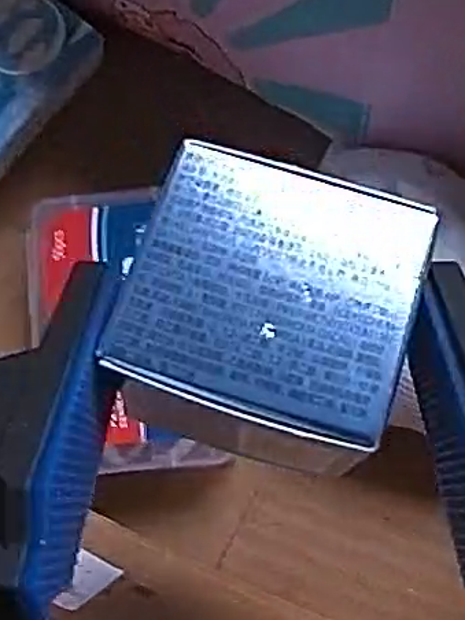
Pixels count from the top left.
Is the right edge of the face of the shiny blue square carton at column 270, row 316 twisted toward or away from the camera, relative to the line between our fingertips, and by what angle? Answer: away from the camera by 1°
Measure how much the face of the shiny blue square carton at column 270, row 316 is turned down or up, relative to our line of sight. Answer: up by 16°
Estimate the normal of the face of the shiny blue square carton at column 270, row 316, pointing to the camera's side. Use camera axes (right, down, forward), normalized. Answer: (-0.01, -0.28, -0.96)
